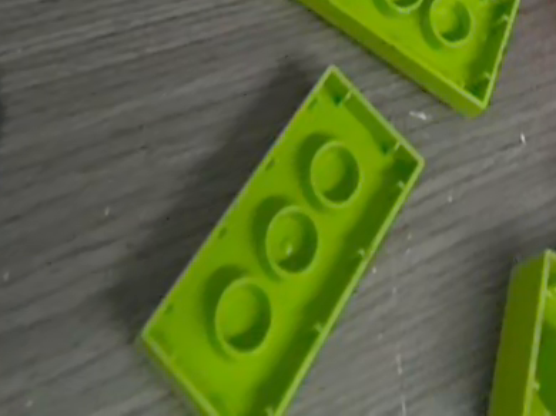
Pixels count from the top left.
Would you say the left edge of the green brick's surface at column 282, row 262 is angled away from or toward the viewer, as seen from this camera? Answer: Toward
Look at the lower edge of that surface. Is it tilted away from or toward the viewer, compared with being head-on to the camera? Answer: Toward
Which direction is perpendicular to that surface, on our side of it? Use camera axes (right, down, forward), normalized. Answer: x=0.32, y=-0.19, z=-0.93
